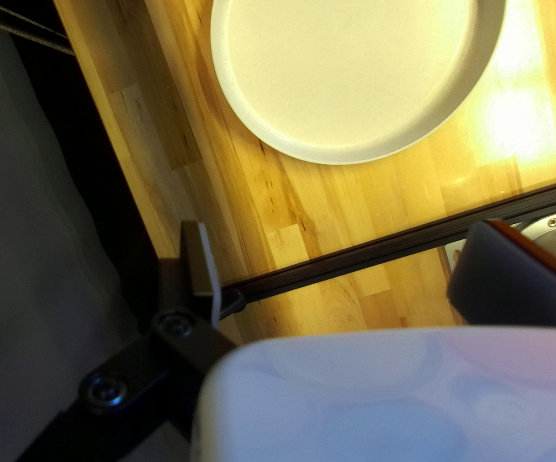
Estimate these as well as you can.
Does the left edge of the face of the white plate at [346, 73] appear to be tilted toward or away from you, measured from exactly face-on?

toward

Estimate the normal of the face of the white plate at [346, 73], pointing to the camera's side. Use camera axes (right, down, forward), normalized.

[0.14, 0.25, -0.96]

